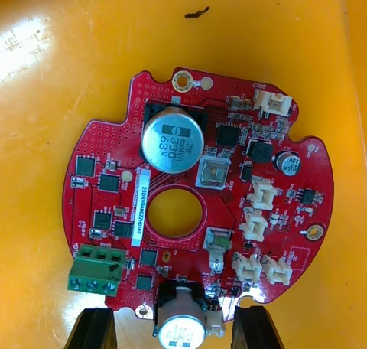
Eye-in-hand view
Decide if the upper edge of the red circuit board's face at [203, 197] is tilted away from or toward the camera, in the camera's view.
toward the camera
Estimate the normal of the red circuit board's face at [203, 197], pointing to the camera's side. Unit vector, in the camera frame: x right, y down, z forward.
[0.07, 0.31, -0.95]
